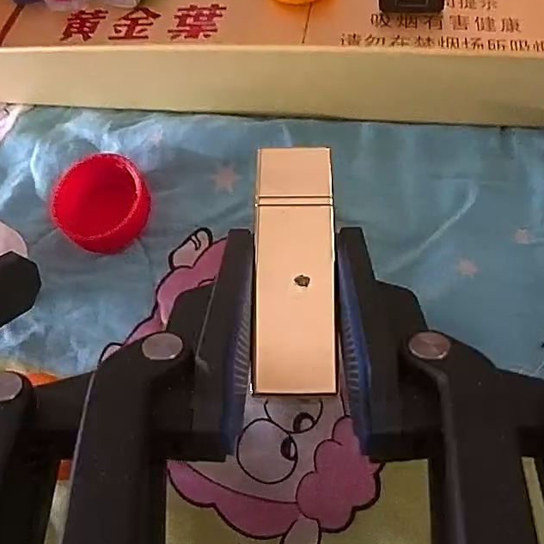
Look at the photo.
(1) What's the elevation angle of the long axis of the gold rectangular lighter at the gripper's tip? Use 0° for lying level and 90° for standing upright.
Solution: 3°.
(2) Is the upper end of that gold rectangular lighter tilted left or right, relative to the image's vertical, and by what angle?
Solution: Right by 1°.
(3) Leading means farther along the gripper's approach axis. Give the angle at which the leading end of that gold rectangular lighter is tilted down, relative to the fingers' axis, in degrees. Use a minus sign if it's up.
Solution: -40
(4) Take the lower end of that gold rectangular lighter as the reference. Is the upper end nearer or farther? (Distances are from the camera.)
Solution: Farther.
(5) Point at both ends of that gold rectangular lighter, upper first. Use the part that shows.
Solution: [300, 147] and [294, 395]
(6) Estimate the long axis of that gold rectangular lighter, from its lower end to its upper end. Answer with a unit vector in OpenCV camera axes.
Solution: x=0.05, y=-0.95, z=0.30
